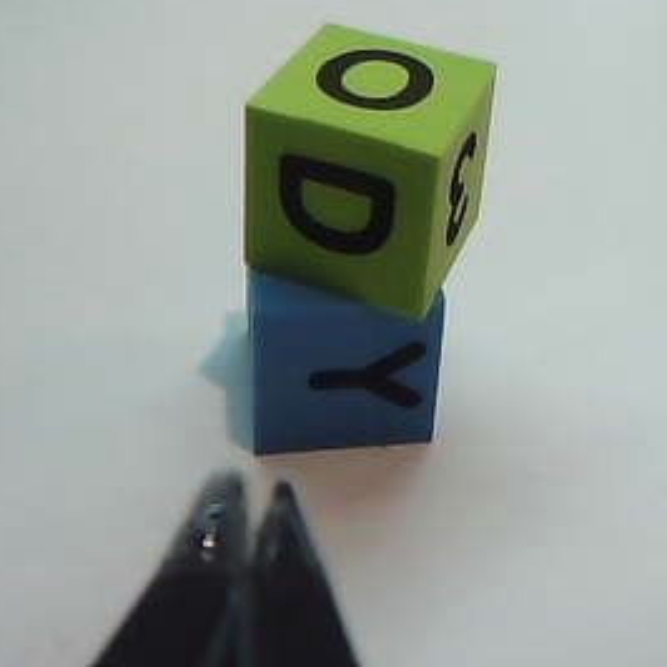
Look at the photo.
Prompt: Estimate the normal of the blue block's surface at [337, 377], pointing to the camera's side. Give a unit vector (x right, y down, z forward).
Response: (0.09, 0.68, -0.73)

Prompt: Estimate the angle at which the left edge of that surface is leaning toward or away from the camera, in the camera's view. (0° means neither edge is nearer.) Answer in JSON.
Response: {"direction": "toward", "degrees": 8}

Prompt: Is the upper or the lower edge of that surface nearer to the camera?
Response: upper

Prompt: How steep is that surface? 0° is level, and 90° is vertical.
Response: 90 degrees

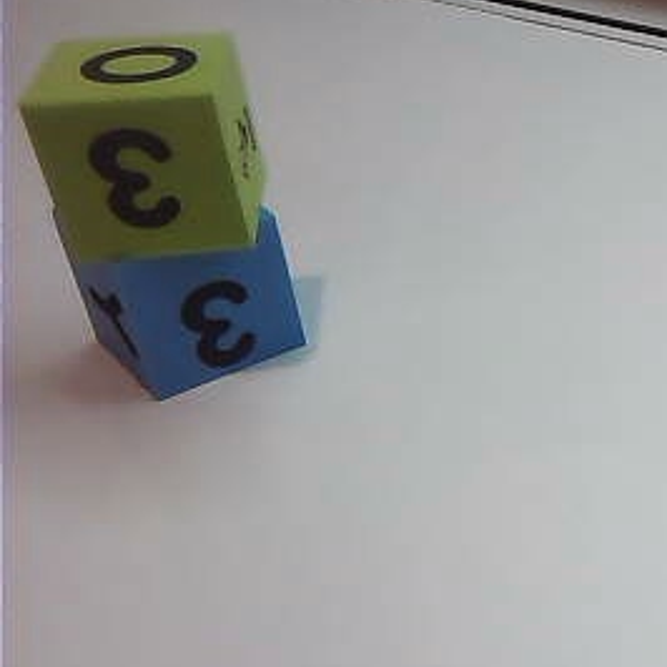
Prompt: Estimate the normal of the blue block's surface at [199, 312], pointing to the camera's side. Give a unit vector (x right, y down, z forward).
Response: (0.41, 0.40, -0.82)

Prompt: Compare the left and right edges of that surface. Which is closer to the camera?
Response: left

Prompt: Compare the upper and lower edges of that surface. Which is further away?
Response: lower

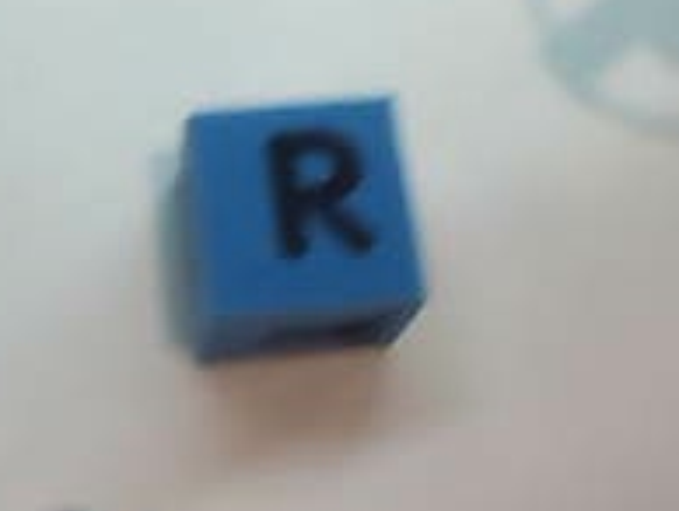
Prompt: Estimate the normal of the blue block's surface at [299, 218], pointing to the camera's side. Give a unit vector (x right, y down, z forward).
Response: (0.12, -0.31, -0.94)

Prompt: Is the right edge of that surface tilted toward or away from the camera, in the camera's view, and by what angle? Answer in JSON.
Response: {"direction": "away", "degrees": 6}

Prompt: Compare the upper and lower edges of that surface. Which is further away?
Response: upper

